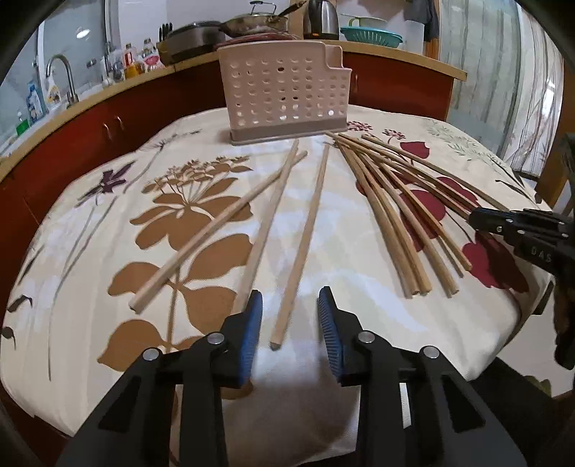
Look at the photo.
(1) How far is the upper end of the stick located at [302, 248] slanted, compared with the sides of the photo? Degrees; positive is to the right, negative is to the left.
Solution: 15
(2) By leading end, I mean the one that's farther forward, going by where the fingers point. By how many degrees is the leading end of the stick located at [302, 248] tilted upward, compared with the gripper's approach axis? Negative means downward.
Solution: 34
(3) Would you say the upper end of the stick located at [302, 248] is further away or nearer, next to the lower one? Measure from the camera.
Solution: further away
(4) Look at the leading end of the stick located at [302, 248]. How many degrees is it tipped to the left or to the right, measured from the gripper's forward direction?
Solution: right by 17 degrees
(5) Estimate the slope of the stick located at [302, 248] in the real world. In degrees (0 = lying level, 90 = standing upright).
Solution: 0 degrees
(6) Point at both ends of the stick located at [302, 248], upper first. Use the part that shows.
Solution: [329, 145] and [274, 350]
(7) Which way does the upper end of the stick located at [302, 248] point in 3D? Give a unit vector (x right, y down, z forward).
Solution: (0.24, -0.71, 0.66)
